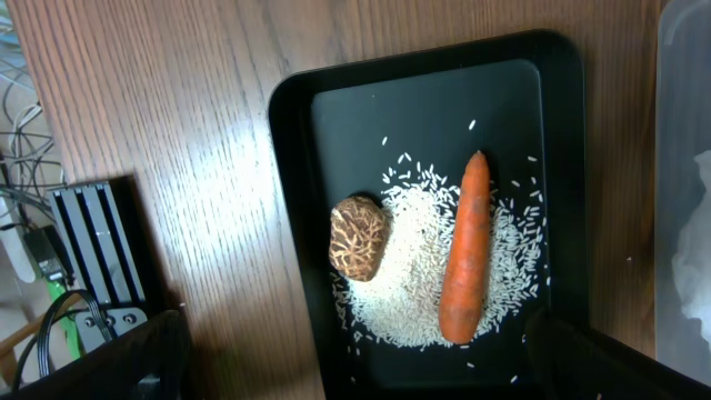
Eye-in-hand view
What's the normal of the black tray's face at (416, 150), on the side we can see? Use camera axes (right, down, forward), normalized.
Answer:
x=-0.14, y=0.24, z=-0.96
